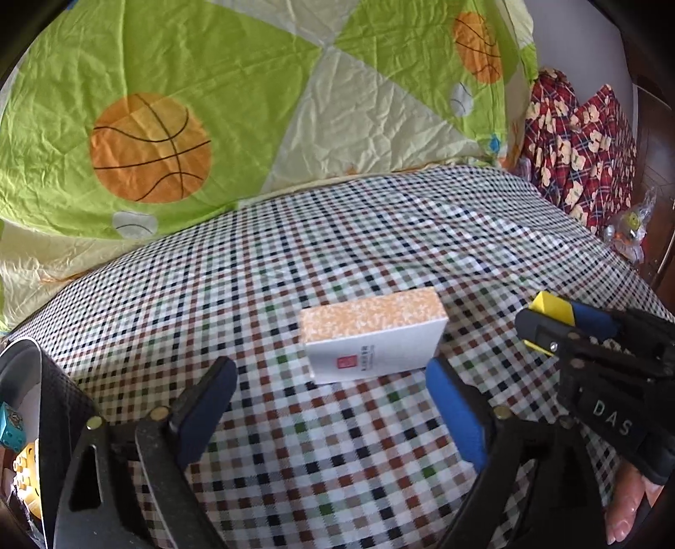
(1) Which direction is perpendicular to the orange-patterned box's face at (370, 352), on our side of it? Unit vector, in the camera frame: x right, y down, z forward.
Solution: (0.13, 0.56, -0.82)
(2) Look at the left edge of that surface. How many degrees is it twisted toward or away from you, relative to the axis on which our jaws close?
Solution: Toward me by 6°
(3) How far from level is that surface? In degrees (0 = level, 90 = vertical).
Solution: 84°
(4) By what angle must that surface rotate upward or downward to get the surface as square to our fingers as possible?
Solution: Turn it upward by 22°
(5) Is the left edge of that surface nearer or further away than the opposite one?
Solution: Nearer
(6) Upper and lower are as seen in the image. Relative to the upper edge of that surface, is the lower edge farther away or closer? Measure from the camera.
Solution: Farther away
